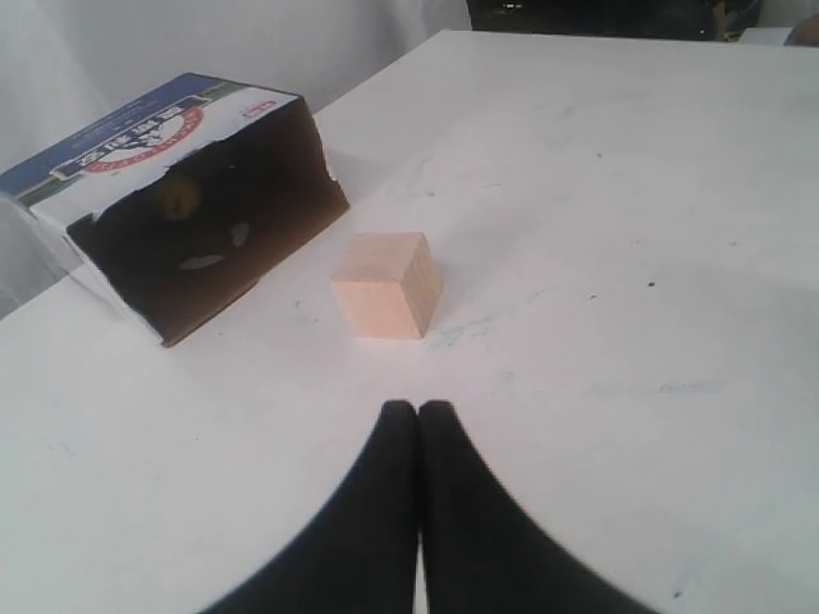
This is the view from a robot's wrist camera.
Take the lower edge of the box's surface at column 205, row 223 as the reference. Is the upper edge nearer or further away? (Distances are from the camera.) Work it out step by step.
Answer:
Normal (right, down, forward): x=0.70, y=0.31, z=-0.64
Result: nearer
